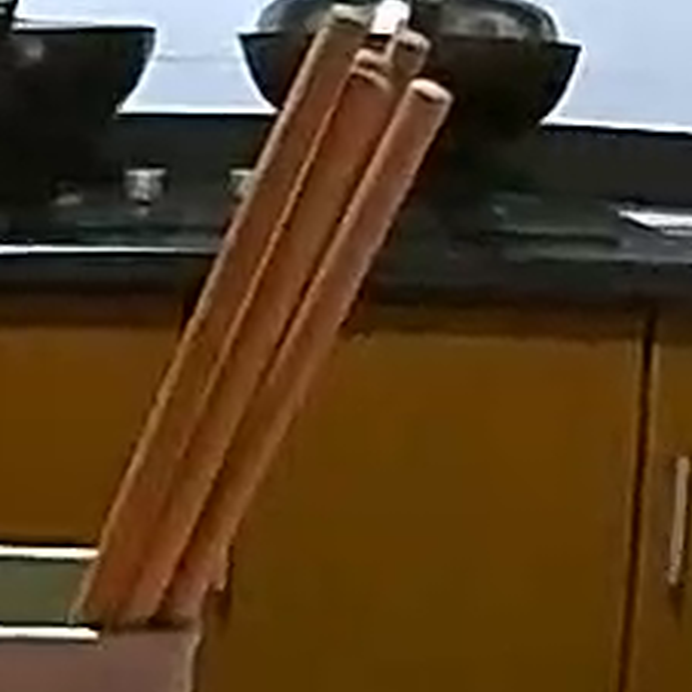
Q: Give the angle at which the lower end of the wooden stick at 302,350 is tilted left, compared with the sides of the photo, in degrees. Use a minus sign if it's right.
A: 25
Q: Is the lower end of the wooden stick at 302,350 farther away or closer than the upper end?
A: Farther away
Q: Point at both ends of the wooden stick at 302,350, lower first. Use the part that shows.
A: 173,624 and 432,77
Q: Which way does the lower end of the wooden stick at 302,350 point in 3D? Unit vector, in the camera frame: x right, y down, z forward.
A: (-0.40, 0.82, 0.41)
